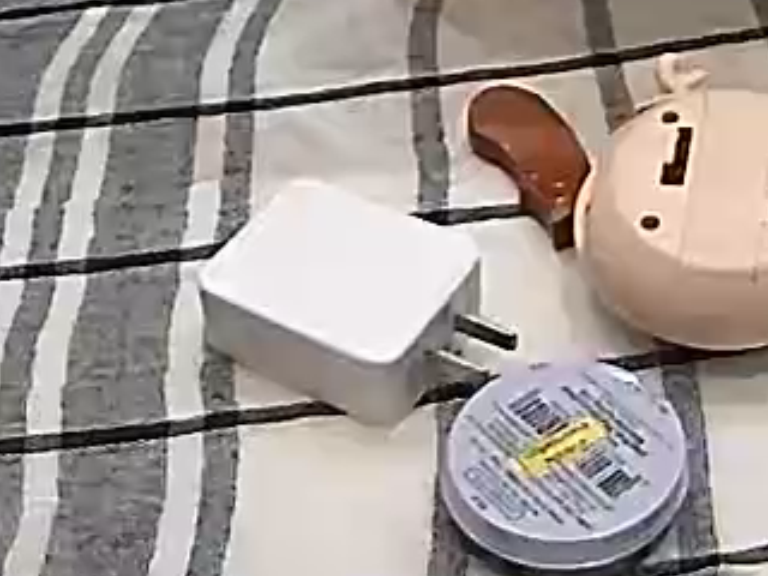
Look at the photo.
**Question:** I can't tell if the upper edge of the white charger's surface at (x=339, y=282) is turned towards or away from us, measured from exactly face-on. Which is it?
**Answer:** Away.

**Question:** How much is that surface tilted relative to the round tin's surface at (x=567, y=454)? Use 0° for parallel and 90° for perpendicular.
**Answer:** 1°.

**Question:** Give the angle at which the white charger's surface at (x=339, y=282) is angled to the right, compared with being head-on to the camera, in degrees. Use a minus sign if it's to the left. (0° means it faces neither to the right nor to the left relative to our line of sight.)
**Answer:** -5

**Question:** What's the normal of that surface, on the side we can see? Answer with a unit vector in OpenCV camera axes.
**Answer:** (-0.05, -0.69, -0.73)

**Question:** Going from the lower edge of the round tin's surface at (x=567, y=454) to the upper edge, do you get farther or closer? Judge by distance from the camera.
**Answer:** Farther.

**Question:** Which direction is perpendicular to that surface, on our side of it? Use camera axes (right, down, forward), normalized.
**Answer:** (-0.06, -0.68, -0.73)

